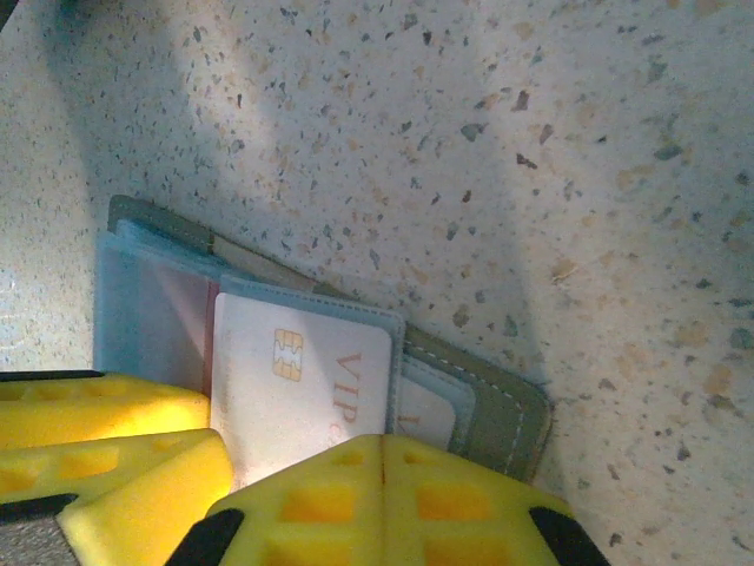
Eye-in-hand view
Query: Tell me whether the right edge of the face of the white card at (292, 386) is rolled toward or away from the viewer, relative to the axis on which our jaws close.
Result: toward the viewer
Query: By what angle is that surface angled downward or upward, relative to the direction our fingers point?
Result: 22 deg upward
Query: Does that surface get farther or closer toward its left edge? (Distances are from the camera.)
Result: farther
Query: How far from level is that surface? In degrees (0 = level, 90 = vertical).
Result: 5 deg
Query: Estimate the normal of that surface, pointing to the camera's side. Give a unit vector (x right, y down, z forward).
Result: [-0.56, 0.06, -0.83]
